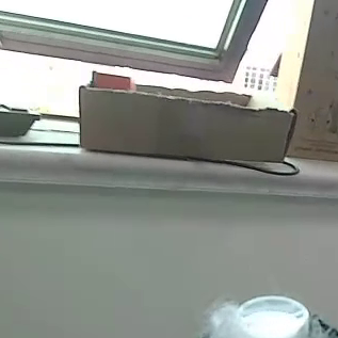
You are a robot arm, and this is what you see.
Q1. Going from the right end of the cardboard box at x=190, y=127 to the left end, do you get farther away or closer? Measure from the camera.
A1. Closer.

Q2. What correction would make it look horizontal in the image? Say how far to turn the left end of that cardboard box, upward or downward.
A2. Turn it down by 4 deg.

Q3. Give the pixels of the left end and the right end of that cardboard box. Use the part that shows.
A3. x=79, y=120 and x=293, y=134

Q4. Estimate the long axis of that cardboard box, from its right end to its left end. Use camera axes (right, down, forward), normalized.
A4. x=-0.99, y=-0.01, z=-0.17

